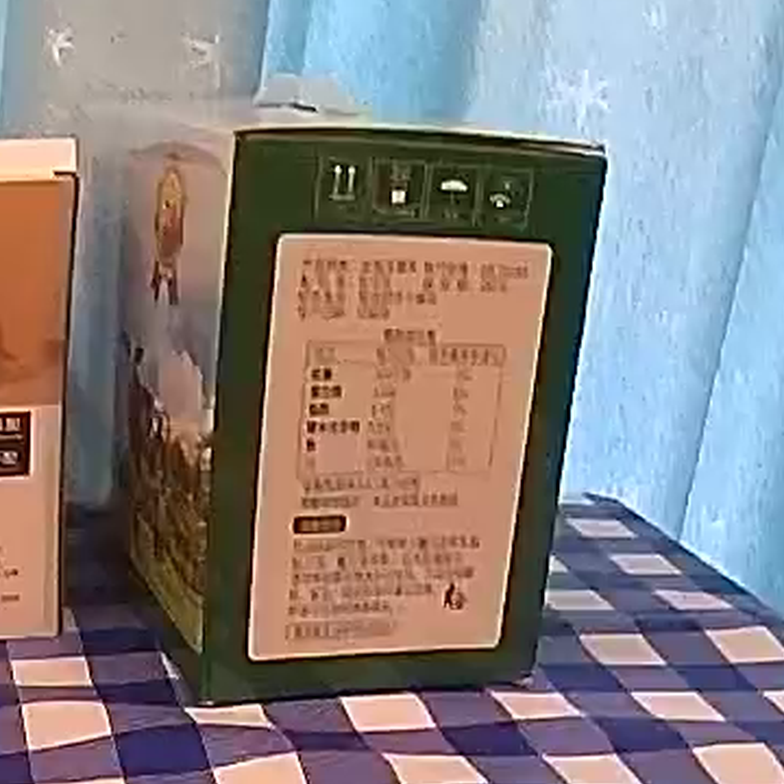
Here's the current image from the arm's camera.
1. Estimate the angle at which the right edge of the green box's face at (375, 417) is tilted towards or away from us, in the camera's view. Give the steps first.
Normal (right, down, forward): [0.31, 0.23, -0.92]
Result: Away by 18 deg.
